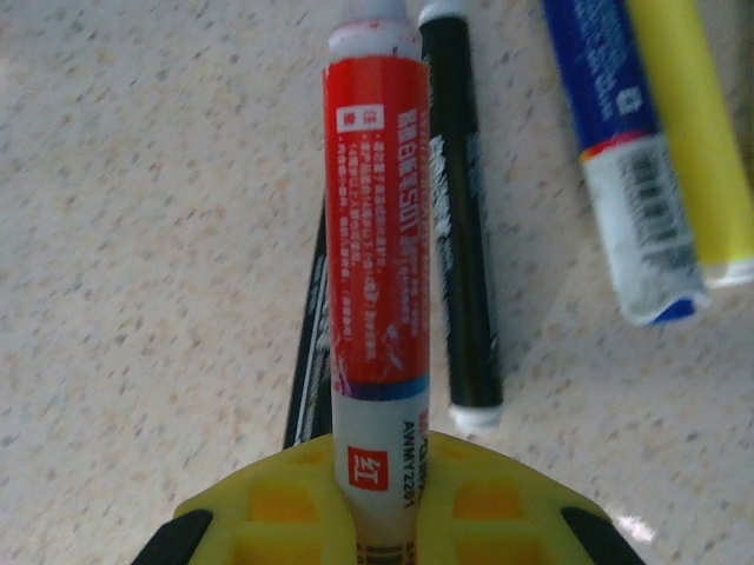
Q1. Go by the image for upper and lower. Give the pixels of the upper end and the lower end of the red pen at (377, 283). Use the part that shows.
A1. (374, 0) and (380, 564)

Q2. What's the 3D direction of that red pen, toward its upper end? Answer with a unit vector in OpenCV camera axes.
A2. [-0.01, -0.99, -0.11]

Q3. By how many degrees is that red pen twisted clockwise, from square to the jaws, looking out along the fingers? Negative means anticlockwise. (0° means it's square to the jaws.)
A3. 0

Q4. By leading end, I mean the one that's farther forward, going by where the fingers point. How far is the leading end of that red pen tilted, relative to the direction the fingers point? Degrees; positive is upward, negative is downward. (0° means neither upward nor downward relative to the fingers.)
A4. 71

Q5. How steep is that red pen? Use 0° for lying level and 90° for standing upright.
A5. 4 degrees

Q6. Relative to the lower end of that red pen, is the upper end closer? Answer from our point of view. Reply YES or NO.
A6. YES

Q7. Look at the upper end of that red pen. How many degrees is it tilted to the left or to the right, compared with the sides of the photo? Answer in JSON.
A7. {"direction": "left", "degrees": 1}

